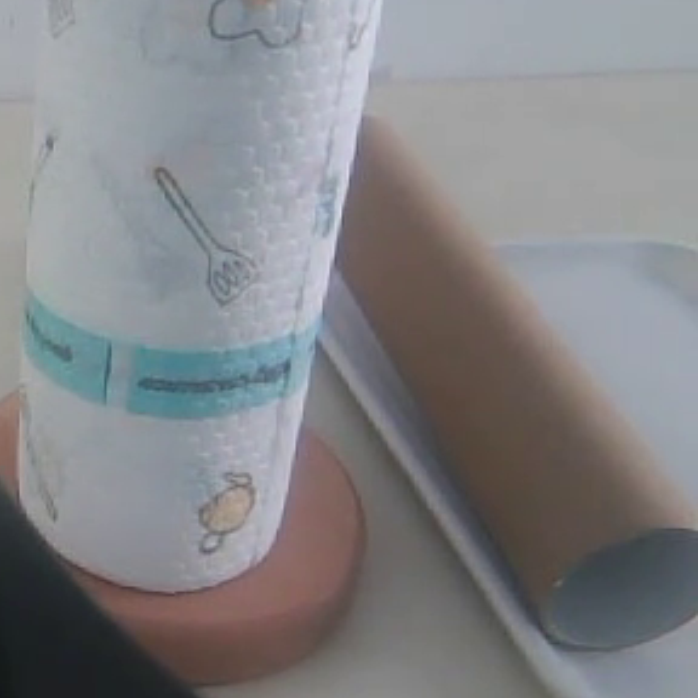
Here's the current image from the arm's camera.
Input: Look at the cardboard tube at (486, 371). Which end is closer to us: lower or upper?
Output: lower
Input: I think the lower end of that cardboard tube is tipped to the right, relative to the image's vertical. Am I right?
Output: yes
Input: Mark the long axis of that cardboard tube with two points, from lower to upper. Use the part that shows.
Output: (654, 638) and (338, 136)
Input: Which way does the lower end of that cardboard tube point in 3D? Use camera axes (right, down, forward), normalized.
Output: (0.30, 0.65, -0.70)
